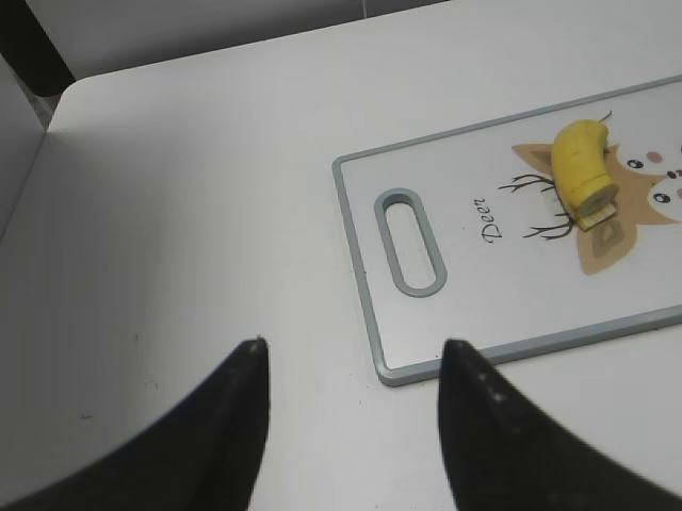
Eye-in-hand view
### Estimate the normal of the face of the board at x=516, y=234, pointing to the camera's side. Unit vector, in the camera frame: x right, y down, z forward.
[-0.15, -0.59, -0.79]

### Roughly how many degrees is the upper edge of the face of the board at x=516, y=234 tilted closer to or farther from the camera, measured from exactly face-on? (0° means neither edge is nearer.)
38 degrees farther

